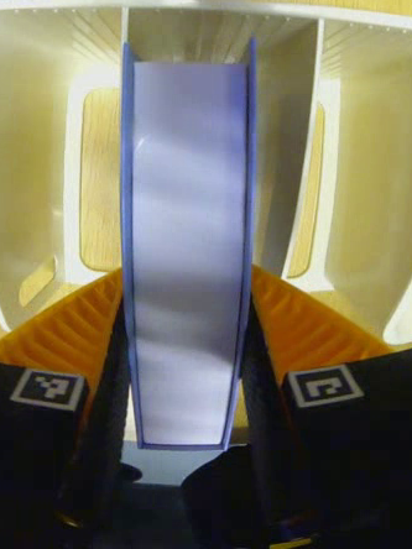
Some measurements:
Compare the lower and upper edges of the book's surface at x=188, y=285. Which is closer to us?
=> the upper edge
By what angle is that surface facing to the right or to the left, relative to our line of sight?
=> 0 deg
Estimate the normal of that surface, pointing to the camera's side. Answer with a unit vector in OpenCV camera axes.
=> x=0.05, y=0.34, z=-0.94
